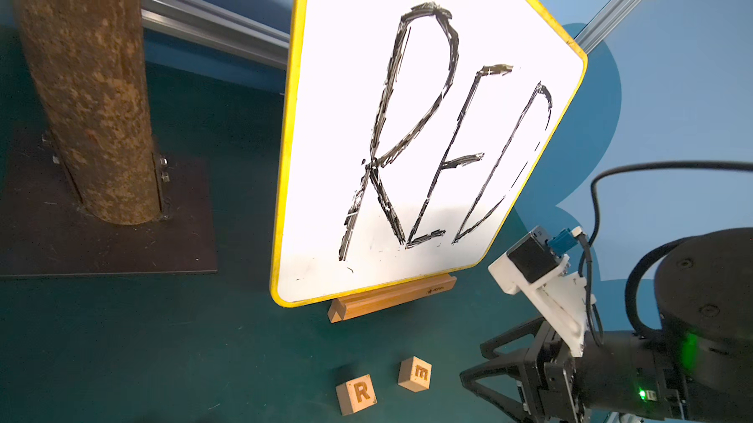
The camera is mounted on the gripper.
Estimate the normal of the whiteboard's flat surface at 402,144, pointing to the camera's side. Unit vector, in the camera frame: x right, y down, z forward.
[0.54, 0.48, -0.69]
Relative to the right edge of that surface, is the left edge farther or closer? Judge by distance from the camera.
Closer.
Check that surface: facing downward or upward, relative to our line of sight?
Down.
